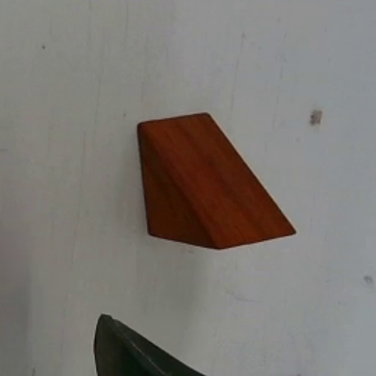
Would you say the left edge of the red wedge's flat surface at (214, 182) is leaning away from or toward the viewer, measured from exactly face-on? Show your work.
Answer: Normal (right, down, forward): (0.27, -0.67, -0.69)
Result: toward the viewer
